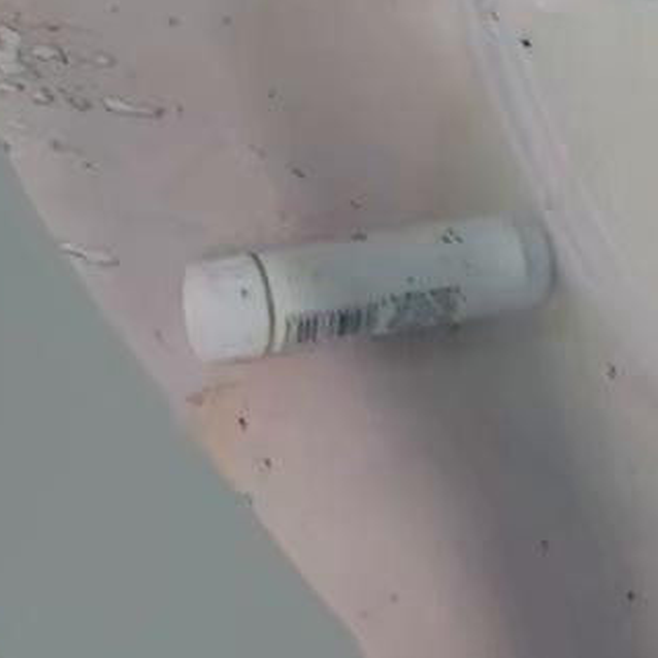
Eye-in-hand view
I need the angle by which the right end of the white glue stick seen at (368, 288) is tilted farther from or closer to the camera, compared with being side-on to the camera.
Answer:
24 degrees farther from the camera
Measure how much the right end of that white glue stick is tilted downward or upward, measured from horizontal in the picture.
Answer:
10 degrees upward
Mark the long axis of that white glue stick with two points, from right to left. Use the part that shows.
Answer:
(555, 256) and (183, 320)
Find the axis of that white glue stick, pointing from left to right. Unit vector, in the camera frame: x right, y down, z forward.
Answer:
(0.91, -0.16, 0.37)
